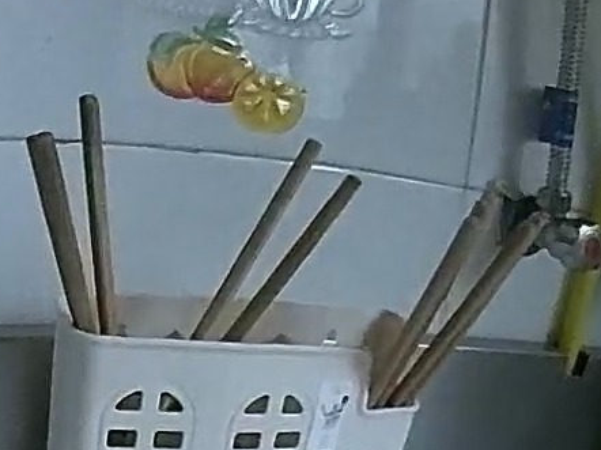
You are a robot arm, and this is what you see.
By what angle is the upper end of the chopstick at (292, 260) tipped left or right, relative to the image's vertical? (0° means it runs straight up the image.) right by 38°
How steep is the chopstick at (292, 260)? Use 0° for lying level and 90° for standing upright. 61°
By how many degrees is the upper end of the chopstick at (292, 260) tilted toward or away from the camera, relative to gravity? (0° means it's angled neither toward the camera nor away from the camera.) away by 4°
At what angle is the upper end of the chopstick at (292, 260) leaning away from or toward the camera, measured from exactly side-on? toward by 5°
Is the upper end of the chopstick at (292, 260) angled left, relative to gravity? nope
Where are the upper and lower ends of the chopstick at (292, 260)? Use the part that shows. (357, 177) and (228, 344)
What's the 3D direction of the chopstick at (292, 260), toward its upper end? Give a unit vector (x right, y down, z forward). (0.60, -0.80, -0.05)
